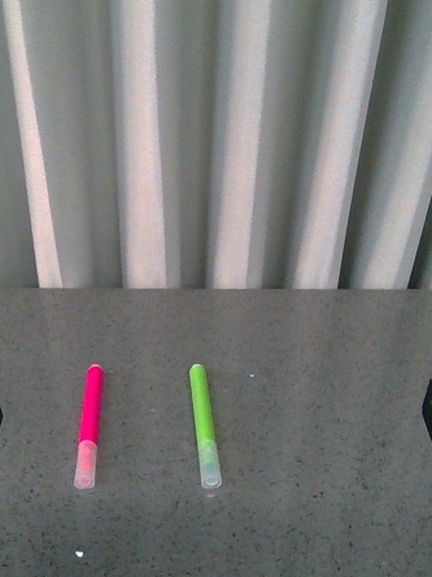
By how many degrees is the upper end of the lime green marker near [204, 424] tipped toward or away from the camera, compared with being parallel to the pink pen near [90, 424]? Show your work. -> Ends: upper [196, 364]; lower [212, 488]
Axis, lower to upper (right, down, forward): [-0.11, -0.52, 0.85]
Other ends: upper [97, 365]; lower [82, 488]
Other axis, lower to upper: [-0.12, -0.52, 0.84]
Result: away by 1 degree
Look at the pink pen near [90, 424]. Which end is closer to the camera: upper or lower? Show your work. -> Ends: upper [97, 365]; lower [82, 488]
Axis, lower to upper (right, down, forward): [-0.12, -0.52, 0.84]
Result: lower
